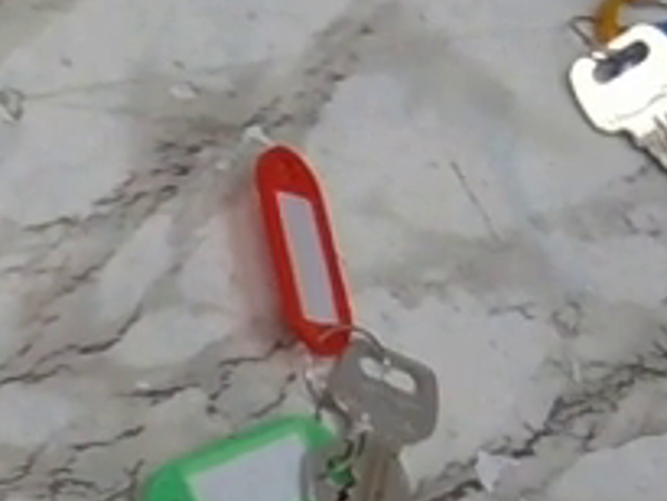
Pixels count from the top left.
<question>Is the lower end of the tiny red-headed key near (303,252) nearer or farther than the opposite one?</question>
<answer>Nearer.</answer>
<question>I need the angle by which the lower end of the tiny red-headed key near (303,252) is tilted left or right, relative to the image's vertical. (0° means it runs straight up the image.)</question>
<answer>14 degrees right.</answer>
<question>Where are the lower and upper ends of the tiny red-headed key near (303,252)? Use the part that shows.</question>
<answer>(330,357) and (276,146)</answer>
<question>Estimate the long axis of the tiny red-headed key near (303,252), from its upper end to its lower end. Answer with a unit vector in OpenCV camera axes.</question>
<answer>x=0.26, y=0.92, z=-0.29</answer>
